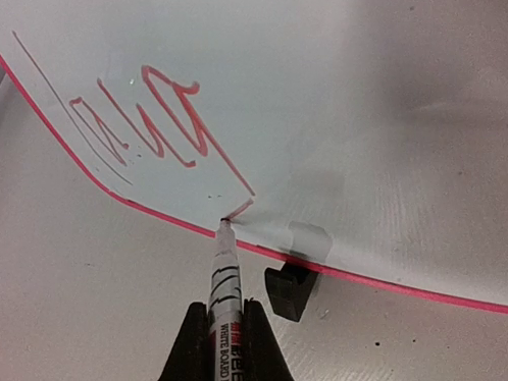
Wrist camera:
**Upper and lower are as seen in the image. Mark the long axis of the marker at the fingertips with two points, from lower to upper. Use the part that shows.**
(227,380) and (225,215)

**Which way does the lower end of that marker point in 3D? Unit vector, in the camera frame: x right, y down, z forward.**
x=0.08, y=0.38, z=-0.92

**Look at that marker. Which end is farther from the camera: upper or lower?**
upper

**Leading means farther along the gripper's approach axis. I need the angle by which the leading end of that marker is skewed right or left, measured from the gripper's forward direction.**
1 degree left

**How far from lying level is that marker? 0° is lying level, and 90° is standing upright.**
45 degrees

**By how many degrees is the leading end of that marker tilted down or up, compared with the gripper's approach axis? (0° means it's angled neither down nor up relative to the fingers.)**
13 degrees down

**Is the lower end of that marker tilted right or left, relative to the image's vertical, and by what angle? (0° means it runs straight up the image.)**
1 degree right

